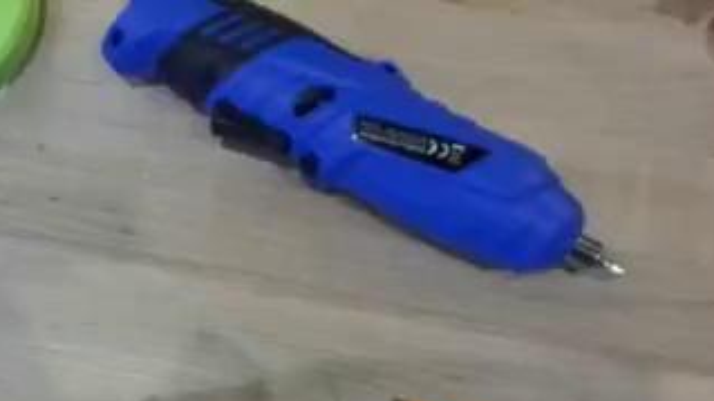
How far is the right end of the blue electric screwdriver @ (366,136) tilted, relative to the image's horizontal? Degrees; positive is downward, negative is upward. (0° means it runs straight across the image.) 27
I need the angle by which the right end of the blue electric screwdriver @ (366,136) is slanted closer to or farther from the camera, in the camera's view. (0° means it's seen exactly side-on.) 5 degrees closer
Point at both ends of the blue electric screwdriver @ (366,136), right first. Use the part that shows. (625,268) and (116,9)
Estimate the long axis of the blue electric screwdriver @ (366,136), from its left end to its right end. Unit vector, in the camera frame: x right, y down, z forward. [0.88, 0.47, -0.05]
